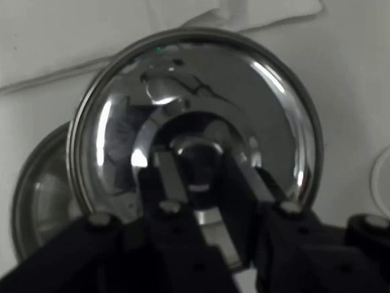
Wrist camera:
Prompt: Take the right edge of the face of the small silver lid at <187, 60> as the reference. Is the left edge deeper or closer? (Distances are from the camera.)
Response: Closer.

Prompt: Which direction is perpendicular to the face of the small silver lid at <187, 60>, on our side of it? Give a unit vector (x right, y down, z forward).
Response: [0.16, 0.01, -0.99]

